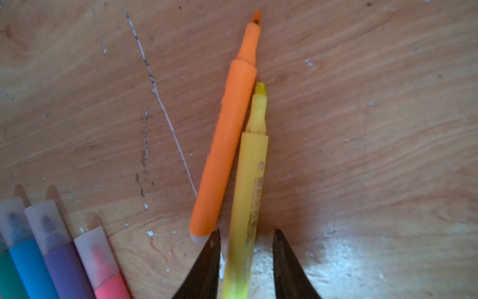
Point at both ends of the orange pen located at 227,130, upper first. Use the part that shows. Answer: 257,10 and 199,242
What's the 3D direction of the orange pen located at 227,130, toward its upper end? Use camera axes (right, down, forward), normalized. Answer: (0.27, -0.95, -0.14)
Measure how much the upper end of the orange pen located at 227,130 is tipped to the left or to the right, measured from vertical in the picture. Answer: right by 14°
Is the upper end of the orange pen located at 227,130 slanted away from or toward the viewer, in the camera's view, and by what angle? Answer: toward by 4°
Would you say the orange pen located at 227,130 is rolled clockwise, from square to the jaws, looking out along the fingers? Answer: yes
